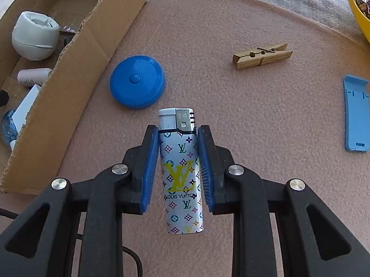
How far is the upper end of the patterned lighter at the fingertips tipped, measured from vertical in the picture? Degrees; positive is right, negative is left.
-5
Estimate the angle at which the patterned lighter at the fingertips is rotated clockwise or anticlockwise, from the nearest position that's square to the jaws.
6° anticlockwise
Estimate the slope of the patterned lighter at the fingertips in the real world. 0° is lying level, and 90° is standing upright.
7°
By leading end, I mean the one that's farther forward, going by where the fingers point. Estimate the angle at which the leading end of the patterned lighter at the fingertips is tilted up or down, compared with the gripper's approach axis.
55° up
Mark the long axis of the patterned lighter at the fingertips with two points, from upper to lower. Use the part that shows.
column 174, row 107 and column 185, row 233
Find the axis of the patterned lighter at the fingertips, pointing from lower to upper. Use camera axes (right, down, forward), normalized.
[-0.09, -0.99, 0.06]
